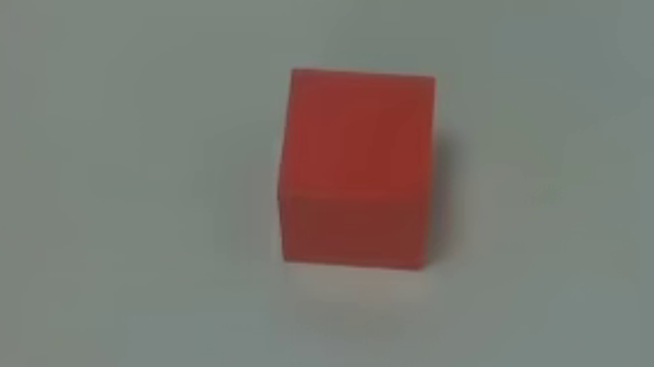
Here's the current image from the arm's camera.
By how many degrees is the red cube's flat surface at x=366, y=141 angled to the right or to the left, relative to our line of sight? To the right by 1°
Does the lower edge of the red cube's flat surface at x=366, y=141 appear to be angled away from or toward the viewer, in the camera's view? Toward the viewer
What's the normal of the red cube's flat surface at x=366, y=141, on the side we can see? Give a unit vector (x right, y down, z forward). x=-0.01, y=-0.48, z=-0.88
